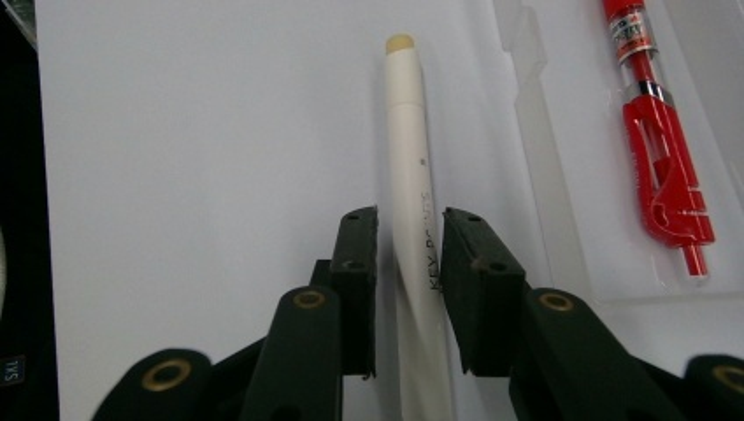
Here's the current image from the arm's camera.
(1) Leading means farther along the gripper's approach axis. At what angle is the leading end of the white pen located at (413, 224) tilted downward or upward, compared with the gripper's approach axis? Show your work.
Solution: Ends: upper (399, 35); lower (428, 420)
Axis, lower to upper (right, down, forward): [-0.04, -0.96, 0.29]
Fingers: [-0.01, -0.31, 0.95]
Result: upward by 55°
